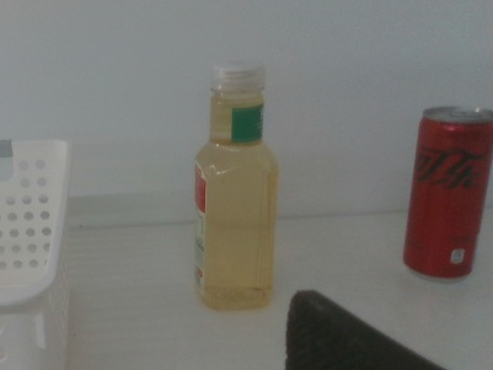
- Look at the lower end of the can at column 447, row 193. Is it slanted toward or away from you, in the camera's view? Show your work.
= Ends: lower column 438, row 278; upper column 455, row 107
Axis, upper to lower (right, down, forward): x=0.04, y=0.93, z=0.37
Result: away from me
